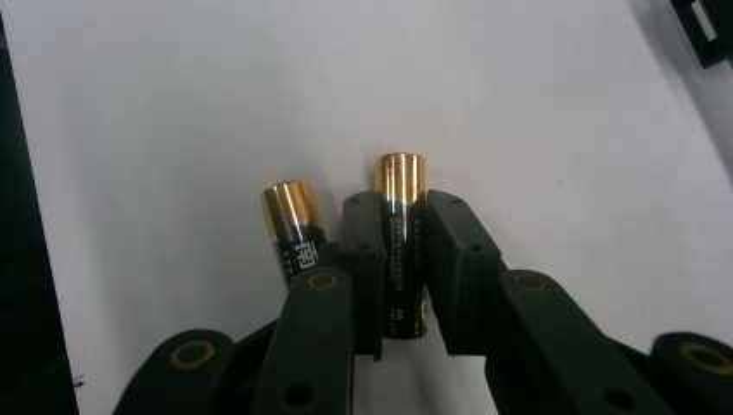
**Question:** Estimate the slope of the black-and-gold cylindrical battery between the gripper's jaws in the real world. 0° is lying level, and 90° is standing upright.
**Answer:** 5 deg

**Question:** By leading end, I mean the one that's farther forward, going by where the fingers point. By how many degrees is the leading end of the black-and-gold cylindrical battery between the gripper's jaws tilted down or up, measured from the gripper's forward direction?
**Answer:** 70 deg up

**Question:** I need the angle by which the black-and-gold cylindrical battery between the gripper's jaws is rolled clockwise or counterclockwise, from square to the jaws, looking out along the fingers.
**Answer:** 3 deg counterclockwise

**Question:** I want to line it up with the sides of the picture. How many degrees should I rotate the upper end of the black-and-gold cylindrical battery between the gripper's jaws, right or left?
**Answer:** turn it 3 deg right

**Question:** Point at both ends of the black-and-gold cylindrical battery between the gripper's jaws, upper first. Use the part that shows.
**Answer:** (397, 153) and (406, 338)

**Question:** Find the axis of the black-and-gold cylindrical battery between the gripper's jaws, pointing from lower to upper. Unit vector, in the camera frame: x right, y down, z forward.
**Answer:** (-0.04, -1.00, 0.04)

